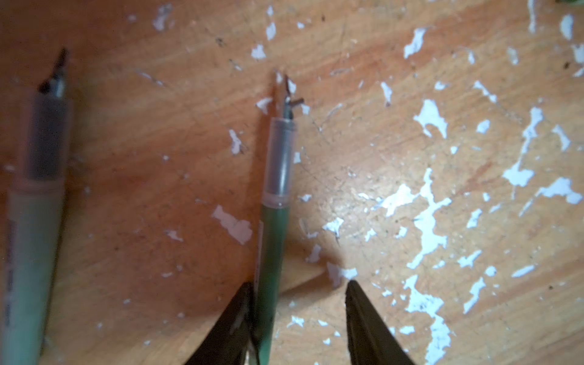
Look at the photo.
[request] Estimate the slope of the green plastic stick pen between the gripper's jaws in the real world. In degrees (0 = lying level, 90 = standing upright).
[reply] 3°
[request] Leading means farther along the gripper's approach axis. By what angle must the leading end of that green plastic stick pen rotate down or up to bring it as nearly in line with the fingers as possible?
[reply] turn it 73° down
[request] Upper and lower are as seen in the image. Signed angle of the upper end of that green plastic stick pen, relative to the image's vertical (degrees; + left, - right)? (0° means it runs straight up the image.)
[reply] -6
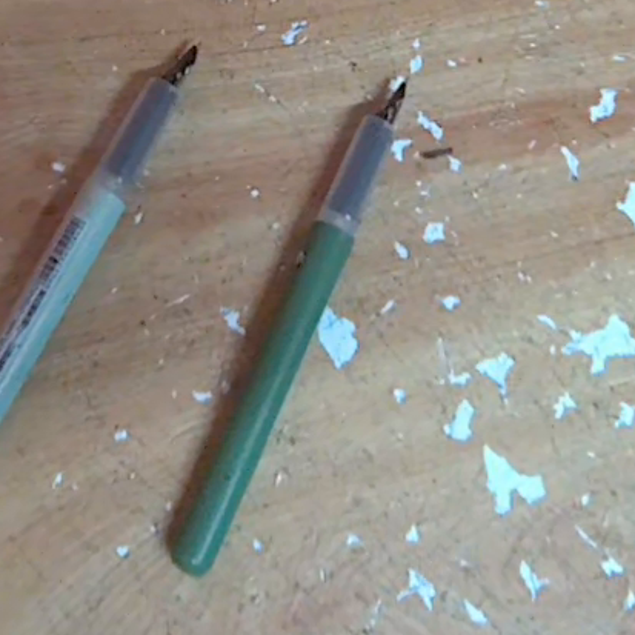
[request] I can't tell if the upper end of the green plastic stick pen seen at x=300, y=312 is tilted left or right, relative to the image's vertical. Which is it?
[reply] right
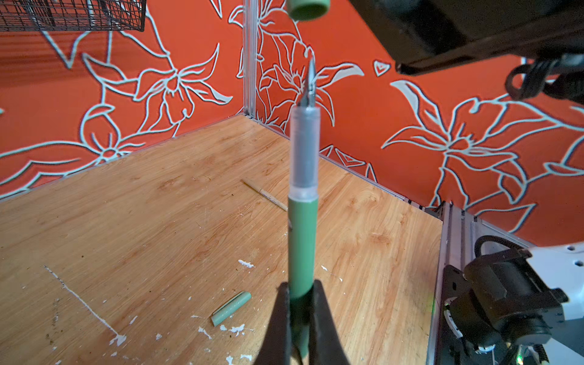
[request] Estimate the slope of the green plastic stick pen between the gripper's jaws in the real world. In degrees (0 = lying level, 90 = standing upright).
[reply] 63°
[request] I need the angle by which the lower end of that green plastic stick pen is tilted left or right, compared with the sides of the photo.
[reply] 1° left
